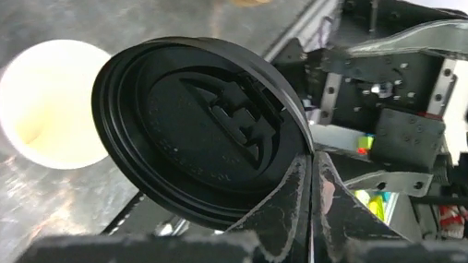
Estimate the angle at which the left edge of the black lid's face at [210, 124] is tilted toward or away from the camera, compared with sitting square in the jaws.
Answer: away by 12°
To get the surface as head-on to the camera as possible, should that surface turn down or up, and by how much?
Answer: turn it up by 37°
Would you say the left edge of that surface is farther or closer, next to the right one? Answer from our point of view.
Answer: farther
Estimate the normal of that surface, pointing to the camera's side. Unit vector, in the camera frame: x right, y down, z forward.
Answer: (-0.37, 0.56, -0.74)
